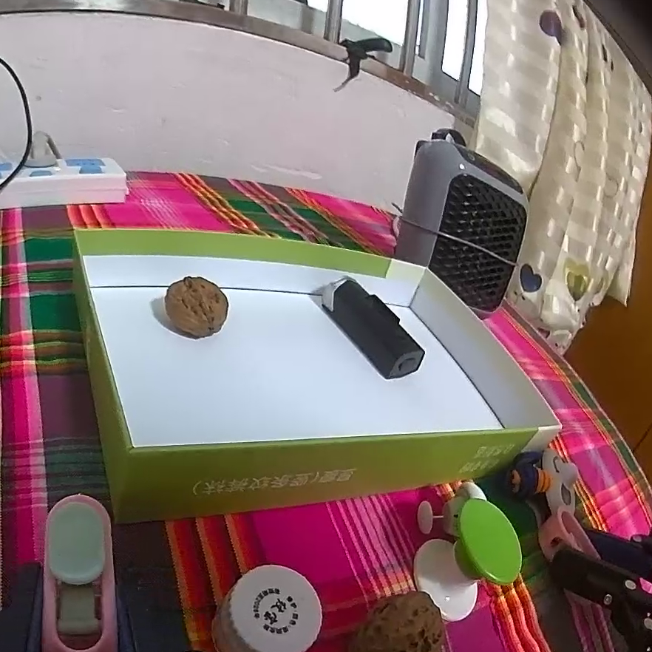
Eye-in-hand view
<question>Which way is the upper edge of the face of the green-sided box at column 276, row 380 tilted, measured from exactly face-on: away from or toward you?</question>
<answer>away from me</answer>
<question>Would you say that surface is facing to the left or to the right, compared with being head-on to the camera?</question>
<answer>to the right</answer>
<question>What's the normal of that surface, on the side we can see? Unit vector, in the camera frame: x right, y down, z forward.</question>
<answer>x=0.37, y=-0.81, z=-0.46</answer>
